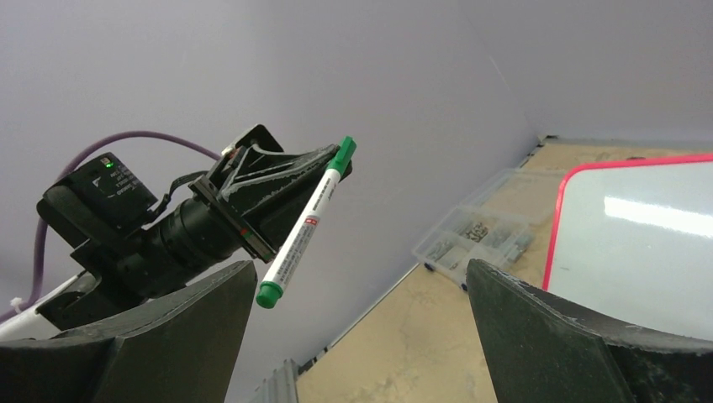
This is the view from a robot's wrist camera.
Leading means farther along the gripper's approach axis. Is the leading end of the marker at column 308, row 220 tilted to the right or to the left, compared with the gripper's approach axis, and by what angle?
14° to the right

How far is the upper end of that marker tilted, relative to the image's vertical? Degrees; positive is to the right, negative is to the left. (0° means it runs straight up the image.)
28

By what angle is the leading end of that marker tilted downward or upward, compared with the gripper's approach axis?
8° downward

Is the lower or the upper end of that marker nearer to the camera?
The lower end

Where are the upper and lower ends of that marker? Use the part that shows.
column 352, row 138 and column 262, row 307

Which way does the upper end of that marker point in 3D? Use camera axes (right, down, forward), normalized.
x=0.24, y=-0.60, z=0.76

